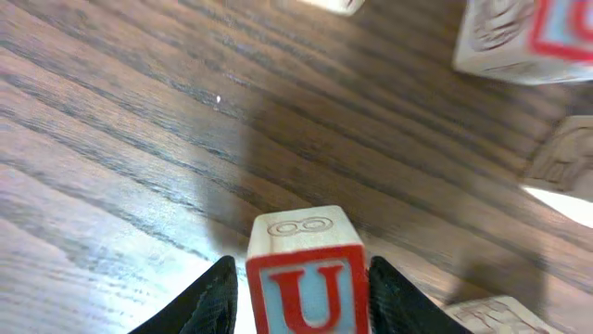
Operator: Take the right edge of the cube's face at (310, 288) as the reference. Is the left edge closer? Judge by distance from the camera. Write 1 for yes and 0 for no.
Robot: 1
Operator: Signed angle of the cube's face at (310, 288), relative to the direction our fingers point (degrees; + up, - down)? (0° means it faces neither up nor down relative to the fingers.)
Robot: 23
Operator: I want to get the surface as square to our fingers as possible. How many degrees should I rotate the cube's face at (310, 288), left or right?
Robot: Turn it 6° left
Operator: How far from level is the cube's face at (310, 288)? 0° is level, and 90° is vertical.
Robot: 8°
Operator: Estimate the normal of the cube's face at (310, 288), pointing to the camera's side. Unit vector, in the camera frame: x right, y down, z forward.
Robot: x=0.08, y=0.06, z=-0.99
